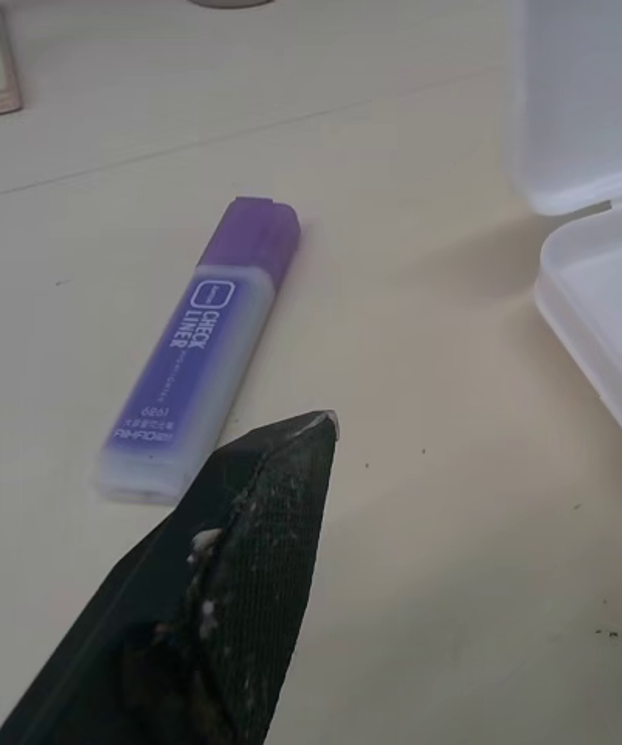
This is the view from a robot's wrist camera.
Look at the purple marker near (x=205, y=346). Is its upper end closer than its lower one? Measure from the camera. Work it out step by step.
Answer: Ends: upper (x=276, y=199); lower (x=132, y=504)
Axis, lower to upper (right, down, forward): [0.25, -0.79, 0.56]
Result: no
